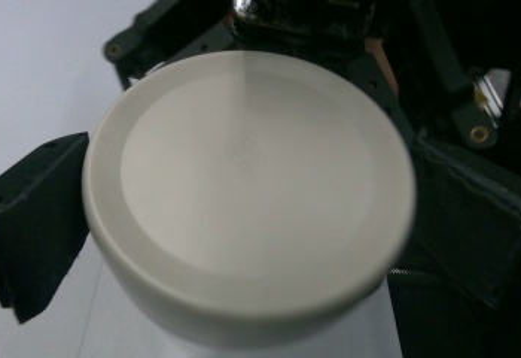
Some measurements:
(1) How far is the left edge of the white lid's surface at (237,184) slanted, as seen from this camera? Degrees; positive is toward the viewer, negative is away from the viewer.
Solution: 2
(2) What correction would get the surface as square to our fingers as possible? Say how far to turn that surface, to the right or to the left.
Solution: 0 degrees
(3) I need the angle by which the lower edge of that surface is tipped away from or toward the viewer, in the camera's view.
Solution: toward by 22 degrees
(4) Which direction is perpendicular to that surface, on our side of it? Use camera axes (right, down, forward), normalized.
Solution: x=0.09, y=-0.39, z=-0.92
